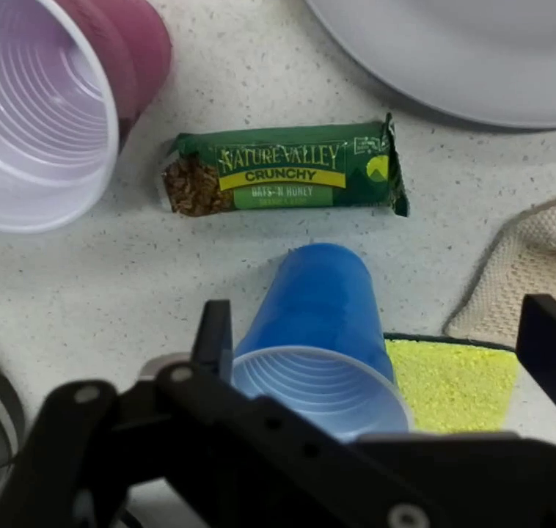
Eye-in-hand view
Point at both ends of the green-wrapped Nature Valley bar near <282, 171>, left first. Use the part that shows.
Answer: <156, 177> and <409, 164>
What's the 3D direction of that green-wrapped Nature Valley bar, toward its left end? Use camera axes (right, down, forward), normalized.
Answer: (-0.99, 0.03, 0.11)
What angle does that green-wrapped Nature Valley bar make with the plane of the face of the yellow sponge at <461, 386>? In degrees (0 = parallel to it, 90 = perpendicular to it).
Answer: 1 degree
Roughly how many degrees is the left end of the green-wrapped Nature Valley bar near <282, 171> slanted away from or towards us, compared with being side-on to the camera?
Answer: 6 degrees away
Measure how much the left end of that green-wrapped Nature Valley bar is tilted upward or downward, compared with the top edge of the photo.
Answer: 3 degrees down
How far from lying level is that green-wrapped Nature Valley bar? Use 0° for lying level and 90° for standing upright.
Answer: 3 degrees
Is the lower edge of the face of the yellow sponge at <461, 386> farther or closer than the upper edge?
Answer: farther
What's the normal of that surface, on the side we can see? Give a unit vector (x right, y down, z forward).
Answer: (-0.09, 0.49, -0.87)
